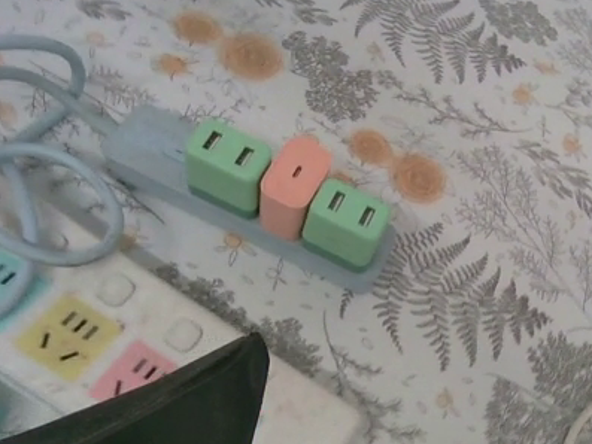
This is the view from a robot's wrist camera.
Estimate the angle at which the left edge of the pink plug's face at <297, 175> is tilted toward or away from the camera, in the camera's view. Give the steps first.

Normal (right, down, forward): [0.08, -0.45, -0.89]
Result: toward by 6°

